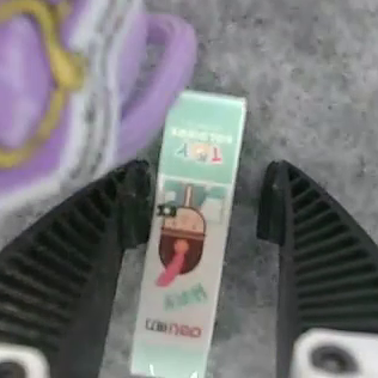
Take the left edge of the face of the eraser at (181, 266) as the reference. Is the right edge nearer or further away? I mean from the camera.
Nearer
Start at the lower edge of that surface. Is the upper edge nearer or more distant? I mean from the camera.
Nearer
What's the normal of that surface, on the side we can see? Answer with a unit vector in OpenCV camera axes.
x=-0.12, y=0.14, z=-0.98
